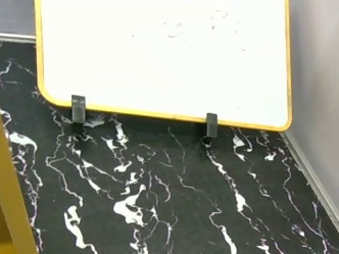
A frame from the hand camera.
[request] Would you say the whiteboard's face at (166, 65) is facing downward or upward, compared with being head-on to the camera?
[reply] upward
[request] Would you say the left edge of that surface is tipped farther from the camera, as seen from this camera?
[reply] no
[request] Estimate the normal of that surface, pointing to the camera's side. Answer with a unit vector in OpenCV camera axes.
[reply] [0.15, -0.27, -0.95]
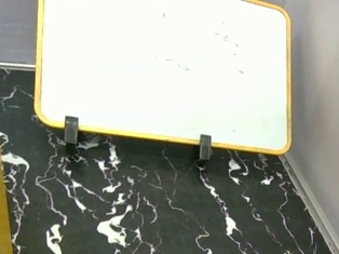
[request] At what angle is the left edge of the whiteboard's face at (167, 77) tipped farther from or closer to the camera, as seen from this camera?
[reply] closer to the camera by 7 degrees
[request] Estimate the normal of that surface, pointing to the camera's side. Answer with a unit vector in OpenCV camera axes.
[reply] [0.11, -0.34, -0.93]
